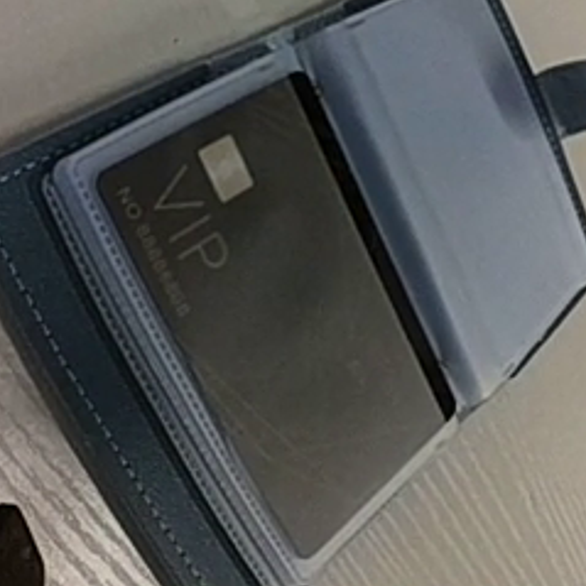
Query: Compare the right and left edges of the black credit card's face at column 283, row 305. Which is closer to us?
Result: The left edge.
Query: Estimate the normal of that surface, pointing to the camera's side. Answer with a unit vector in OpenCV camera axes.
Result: (0.64, -0.05, -0.76)
